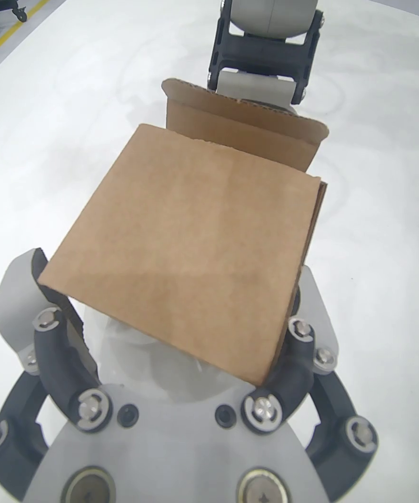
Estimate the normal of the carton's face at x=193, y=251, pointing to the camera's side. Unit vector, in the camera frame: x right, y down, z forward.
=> (0.08, -0.36, -0.93)
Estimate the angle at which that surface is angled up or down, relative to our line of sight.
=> Up by 21°.
